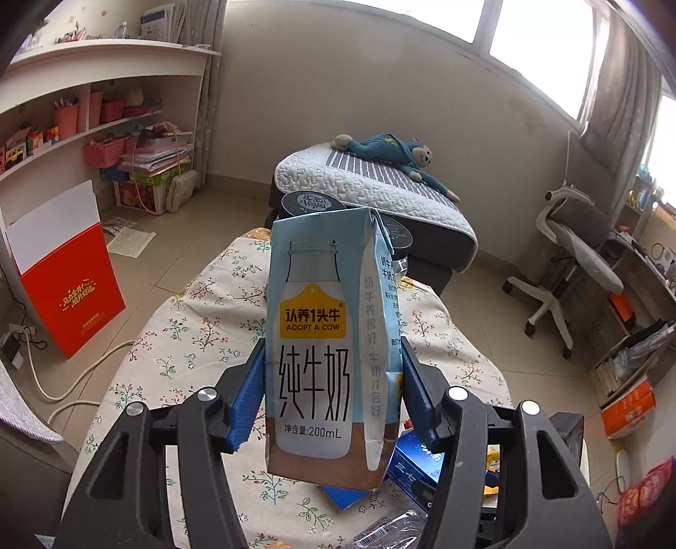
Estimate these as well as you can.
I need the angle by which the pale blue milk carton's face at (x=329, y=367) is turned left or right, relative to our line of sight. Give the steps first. Normal (right, down, forward): [-0.17, -0.27, -0.95]
Result: Left by 11°.
